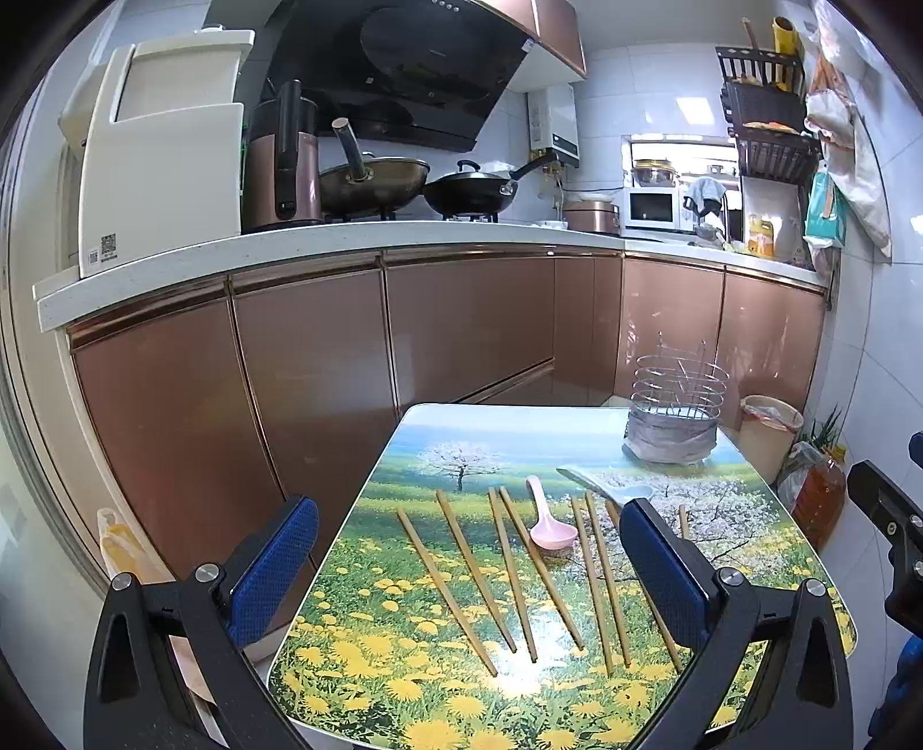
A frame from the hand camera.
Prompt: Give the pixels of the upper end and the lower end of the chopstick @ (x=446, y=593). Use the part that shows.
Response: (x=399, y=508) and (x=497, y=675)

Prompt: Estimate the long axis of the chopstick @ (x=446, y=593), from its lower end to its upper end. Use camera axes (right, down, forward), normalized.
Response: [-0.44, -0.33, 0.84]

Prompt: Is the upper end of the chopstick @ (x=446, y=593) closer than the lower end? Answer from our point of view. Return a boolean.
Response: False

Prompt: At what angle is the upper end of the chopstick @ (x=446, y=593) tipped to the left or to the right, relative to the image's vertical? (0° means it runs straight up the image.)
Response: 30 deg to the left.

